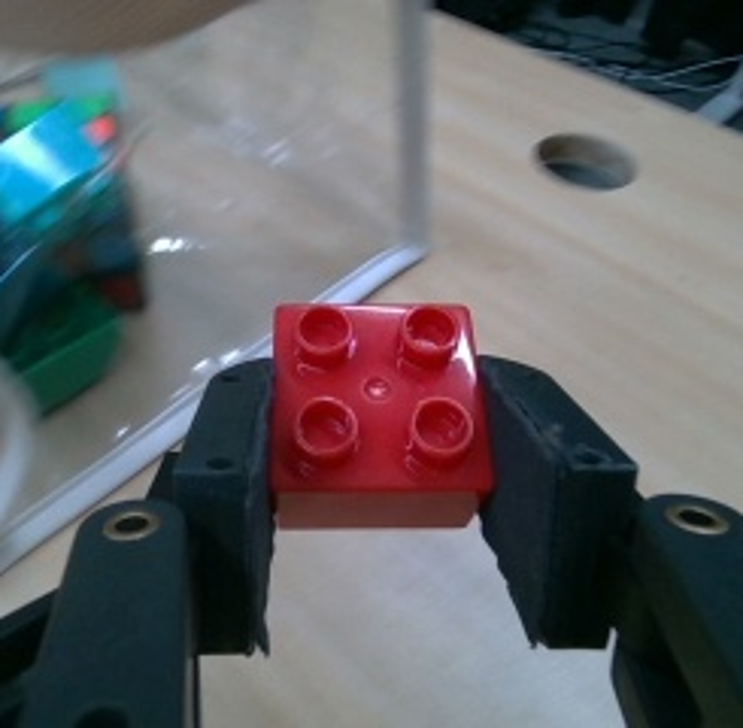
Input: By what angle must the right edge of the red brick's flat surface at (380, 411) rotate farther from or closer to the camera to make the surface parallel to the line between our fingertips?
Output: turn it 2 deg farther from the camera
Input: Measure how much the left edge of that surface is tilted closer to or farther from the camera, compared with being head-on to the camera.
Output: 3 deg closer
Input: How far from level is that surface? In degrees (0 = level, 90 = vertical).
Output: 7 deg
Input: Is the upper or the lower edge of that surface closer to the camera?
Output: lower
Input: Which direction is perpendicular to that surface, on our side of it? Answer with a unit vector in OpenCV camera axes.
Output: [0.03, -0.56, -0.83]
